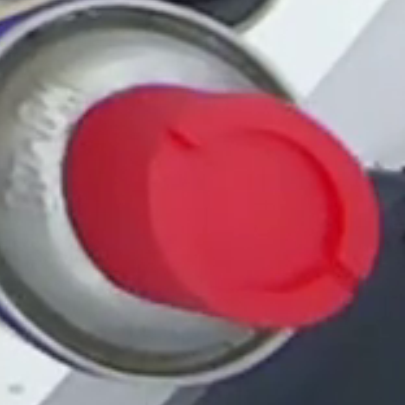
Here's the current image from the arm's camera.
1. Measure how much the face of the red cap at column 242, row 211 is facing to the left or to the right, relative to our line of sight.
29° right.
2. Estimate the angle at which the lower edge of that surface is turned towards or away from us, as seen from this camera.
5° away.
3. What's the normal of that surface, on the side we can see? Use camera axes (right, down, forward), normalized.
[0.47, 0.07, -0.88]
